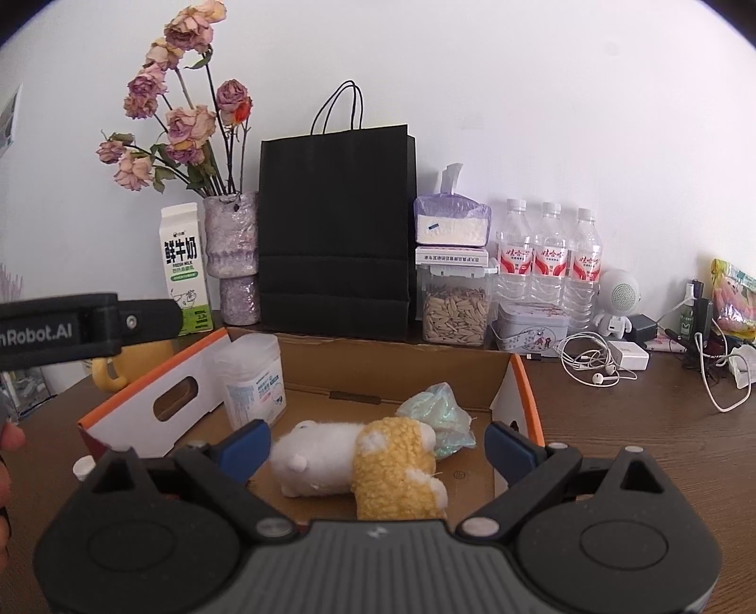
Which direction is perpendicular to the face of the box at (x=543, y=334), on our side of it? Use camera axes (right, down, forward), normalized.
x=-0.10, y=0.15, z=-0.98
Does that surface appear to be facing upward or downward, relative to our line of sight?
Down
